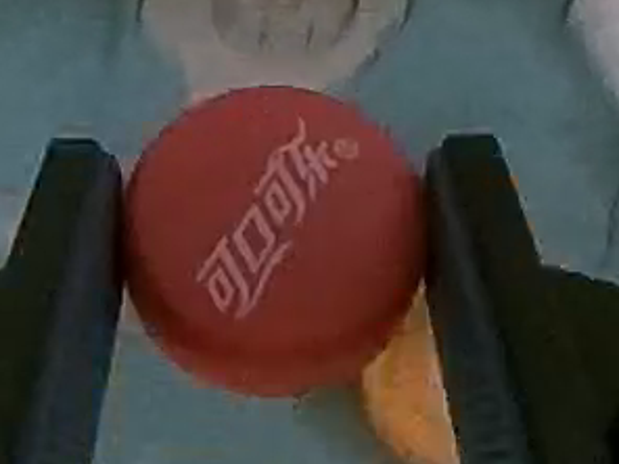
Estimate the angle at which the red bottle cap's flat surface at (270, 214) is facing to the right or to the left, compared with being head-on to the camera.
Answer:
left by 3 degrees
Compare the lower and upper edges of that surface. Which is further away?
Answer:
upper
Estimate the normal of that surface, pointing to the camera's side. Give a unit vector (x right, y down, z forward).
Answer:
x=-0.03, y=-0.35, z=-0.94
